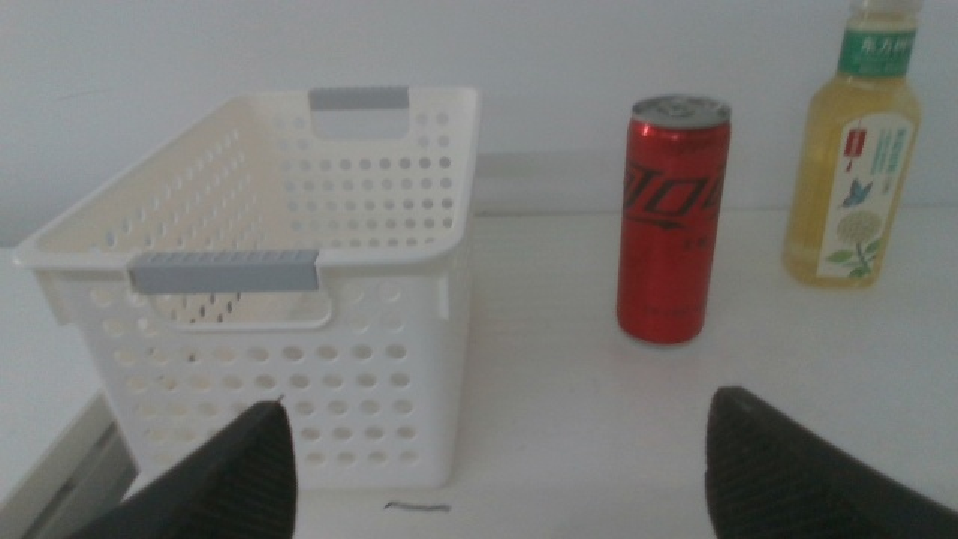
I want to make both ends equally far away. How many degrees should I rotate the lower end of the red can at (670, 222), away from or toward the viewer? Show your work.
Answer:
Ends: lower (659, 343); upper (682, 96)
Axis, upper to lower (right, down, forward): (0.07, 0.85, 0.53)
Result: Turn it 29° toward the viewer
